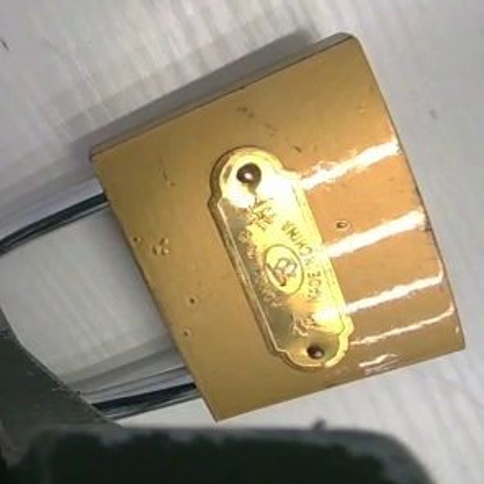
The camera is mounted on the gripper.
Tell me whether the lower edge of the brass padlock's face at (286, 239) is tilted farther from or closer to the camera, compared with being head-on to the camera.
Farther
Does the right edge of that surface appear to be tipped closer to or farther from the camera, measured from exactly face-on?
Farther
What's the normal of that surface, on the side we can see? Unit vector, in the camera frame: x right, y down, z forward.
x=0.23, y=0.34, z=-0.91
